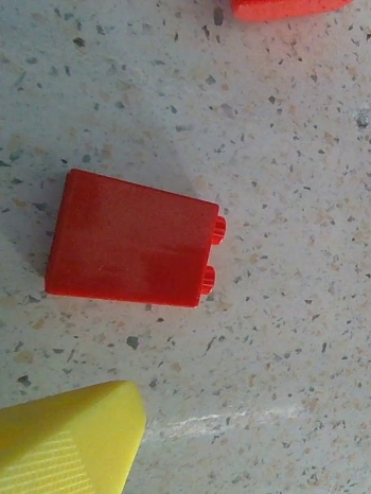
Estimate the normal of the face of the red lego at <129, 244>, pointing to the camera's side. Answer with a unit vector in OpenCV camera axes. (0.25, 0.10, -0.96)
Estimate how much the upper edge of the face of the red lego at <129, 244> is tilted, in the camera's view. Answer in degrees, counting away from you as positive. -5
